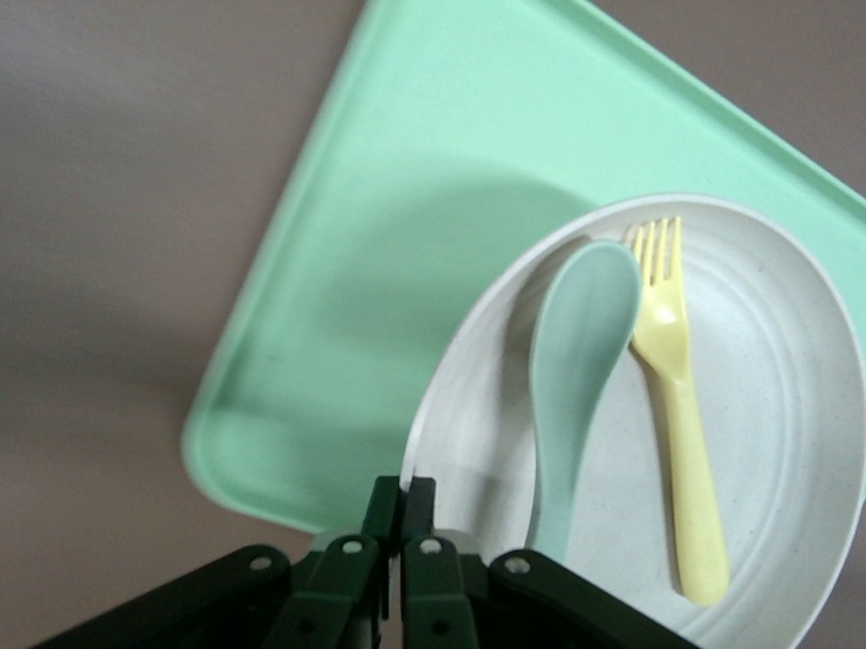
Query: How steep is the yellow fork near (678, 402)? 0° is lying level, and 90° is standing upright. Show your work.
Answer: Ends: upper (648, 222); lower (710, 605)
Axis, lower to upper (right, down, forward): [-0.23, -0.96, -0.14]
Up: [0.19, 0.20, -0.96]
Result: 6°
